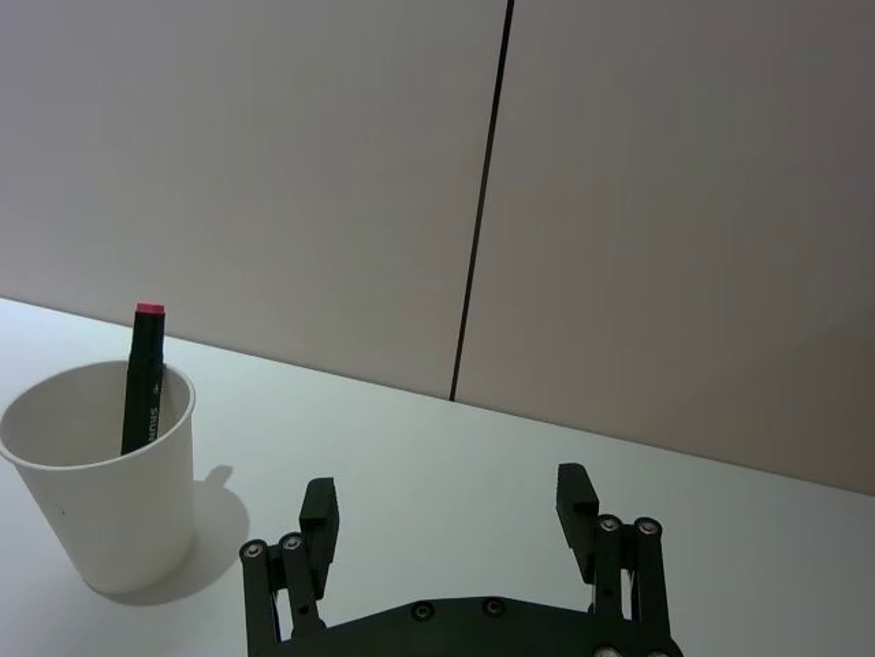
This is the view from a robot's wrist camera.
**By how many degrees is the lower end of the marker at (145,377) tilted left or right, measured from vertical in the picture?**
Left by 5 degrees

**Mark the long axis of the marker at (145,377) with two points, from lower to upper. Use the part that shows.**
(138,453) and (152,303)

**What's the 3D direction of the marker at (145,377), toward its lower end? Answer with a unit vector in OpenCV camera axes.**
(-0.08, 1.00, -0.02)

